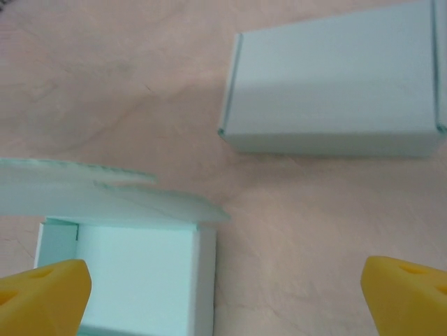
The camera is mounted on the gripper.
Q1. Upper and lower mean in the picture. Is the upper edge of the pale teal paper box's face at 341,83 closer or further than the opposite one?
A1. further

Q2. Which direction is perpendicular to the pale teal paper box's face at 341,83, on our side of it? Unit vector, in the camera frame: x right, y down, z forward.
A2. x=-0.40, y=-0.31, z=-0.86

